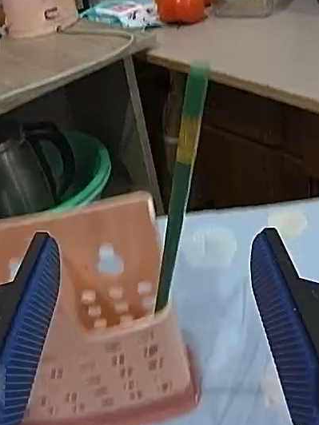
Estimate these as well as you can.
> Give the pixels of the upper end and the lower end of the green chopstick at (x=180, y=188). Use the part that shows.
(x=199, y=64) and (x=160, y=310)
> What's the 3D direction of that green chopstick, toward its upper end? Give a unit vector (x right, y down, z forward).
(0.09, -0.71, -0.69)
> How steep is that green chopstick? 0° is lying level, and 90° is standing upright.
72 degrees.
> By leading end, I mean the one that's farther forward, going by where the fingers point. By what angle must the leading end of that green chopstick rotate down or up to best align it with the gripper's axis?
Turn it 71 degrees up.
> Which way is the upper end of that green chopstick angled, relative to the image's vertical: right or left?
Right.
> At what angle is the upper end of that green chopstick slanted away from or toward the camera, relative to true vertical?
7 degrees toward.
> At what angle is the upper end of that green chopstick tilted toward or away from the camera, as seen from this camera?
44 degrees toward.
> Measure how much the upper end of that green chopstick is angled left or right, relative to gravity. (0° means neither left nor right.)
17 degrees right.
